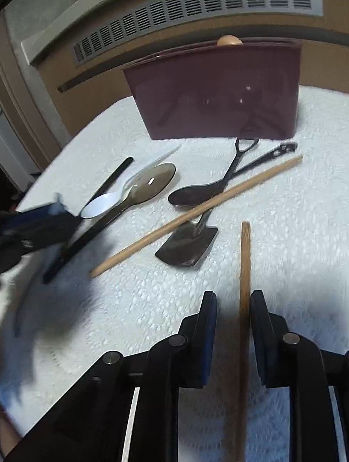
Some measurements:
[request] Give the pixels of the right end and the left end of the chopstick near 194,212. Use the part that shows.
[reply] 303,157 and 90,276
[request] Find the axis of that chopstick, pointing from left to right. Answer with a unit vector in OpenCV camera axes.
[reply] (0.87, -0.50, 0.01)
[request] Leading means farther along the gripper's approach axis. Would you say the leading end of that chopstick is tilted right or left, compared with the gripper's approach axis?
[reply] right
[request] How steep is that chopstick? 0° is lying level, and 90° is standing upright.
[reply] 0°
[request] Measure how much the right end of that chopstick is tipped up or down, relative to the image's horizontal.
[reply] 29° up
